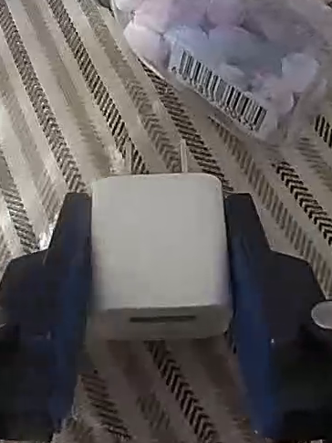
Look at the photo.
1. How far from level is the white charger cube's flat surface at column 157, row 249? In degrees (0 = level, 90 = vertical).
2°.
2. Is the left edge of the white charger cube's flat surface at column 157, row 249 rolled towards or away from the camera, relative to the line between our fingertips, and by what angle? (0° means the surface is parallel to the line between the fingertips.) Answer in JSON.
{"direction": "away", "degrees": 3}
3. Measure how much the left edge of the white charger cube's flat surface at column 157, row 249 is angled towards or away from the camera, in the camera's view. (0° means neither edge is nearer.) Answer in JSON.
{"direction": "away", "degrees": 3}
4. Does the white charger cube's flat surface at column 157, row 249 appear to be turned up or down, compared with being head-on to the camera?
Up.
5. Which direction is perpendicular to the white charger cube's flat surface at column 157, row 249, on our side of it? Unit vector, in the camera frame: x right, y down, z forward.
(-0.03, -0.33, -0.94)
